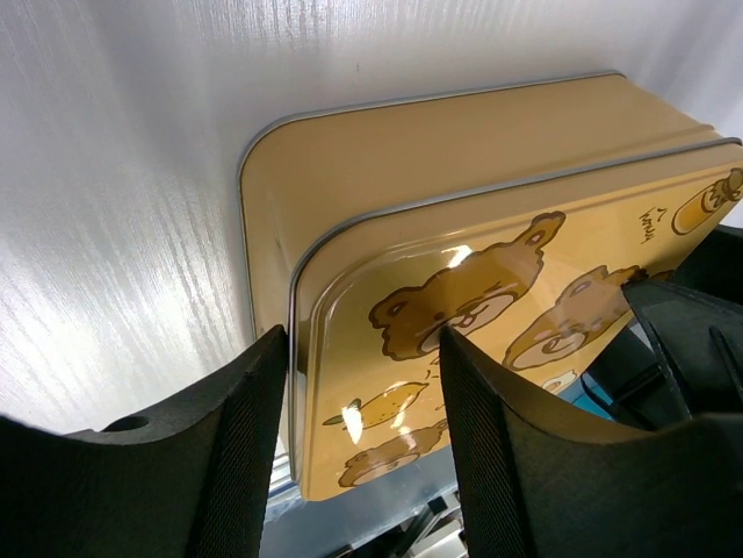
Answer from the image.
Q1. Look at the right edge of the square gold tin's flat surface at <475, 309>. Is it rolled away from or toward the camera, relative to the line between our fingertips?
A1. Away

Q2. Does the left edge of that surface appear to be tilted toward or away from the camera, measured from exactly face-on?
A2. Toward

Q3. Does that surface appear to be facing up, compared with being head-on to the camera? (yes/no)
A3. No

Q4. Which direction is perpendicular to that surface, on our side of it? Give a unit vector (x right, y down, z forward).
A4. (0.42, 0.69, -0.59)

